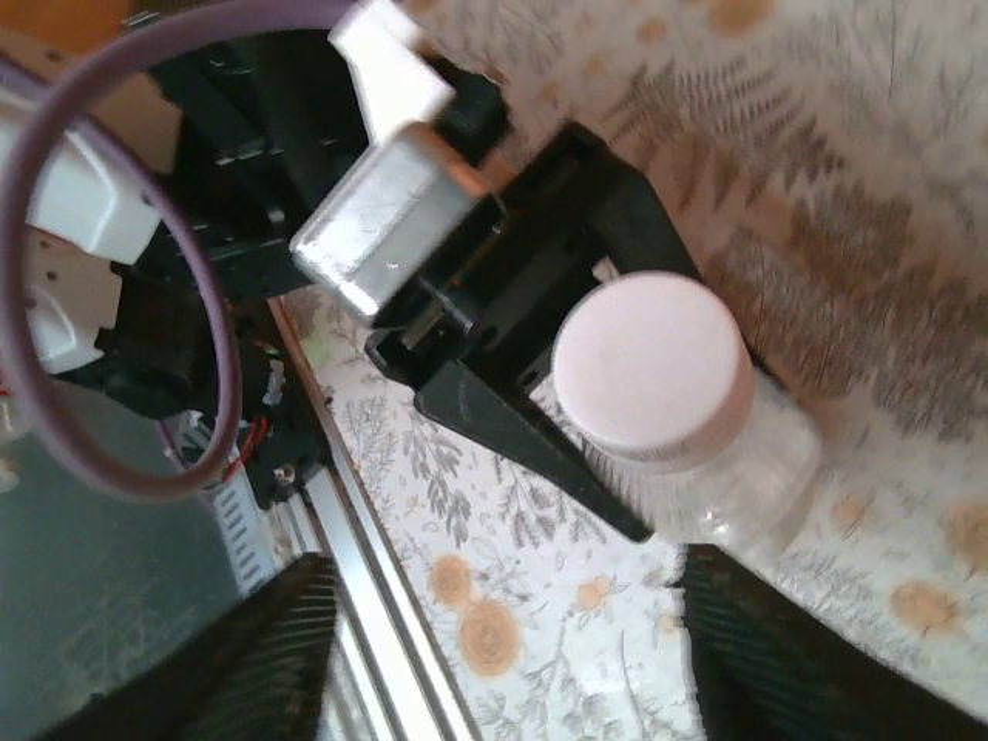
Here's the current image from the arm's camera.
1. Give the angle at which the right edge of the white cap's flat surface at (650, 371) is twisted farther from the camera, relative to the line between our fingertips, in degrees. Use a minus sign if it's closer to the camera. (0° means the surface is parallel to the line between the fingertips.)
-18
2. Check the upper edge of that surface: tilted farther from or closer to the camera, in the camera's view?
Farther.
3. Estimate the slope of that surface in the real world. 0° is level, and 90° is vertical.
10°.
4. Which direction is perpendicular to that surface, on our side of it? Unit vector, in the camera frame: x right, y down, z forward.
x=-0.33, y=-0.26, z=-0.91
